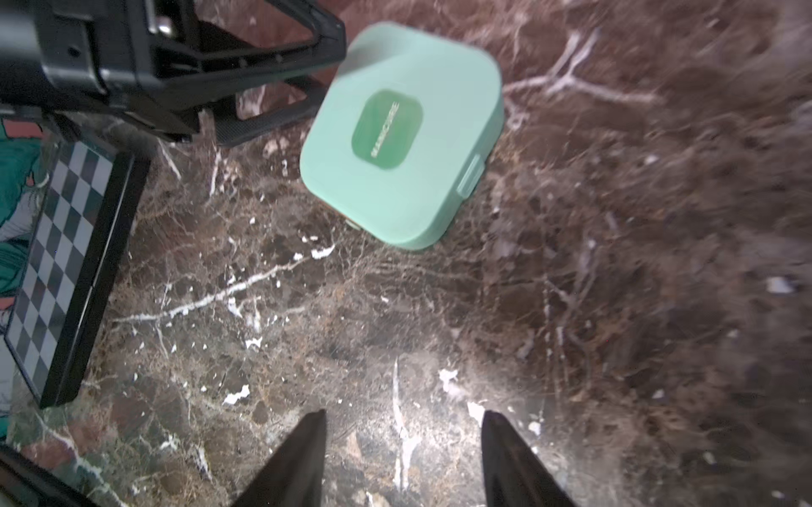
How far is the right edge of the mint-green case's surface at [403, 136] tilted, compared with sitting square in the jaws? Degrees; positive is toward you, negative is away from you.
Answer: 22
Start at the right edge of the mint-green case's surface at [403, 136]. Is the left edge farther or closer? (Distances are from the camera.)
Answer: farther
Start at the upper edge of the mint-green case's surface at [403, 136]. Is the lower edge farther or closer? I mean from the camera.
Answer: closer
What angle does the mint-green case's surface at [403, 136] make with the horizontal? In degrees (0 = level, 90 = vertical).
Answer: 0°
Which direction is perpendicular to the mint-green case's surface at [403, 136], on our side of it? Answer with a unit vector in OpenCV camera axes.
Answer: [-0.37, -0.09, -0.92]
